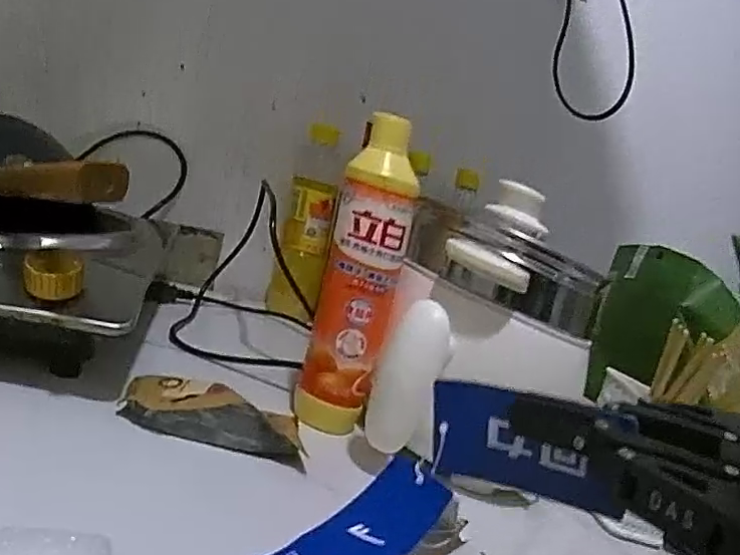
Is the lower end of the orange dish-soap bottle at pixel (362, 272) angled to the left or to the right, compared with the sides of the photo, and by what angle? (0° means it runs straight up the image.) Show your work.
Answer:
Ends: lower (323, 431); upper (388, 113)
Result: left by 12°
